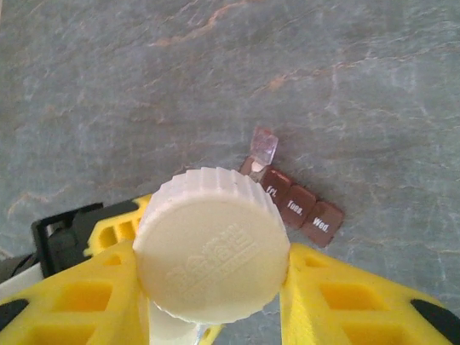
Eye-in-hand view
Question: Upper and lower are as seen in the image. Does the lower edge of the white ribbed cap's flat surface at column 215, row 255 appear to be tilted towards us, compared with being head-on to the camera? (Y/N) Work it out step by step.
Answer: Normal (right, down, forward): x=0.05, y=0.33, z=-0.94
Result: N

